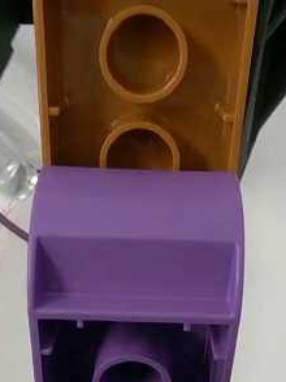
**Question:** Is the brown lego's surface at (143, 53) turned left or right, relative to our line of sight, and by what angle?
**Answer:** 4° left

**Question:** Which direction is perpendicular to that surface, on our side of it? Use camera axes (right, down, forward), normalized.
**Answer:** [-0.08, 0.26, -0.96]

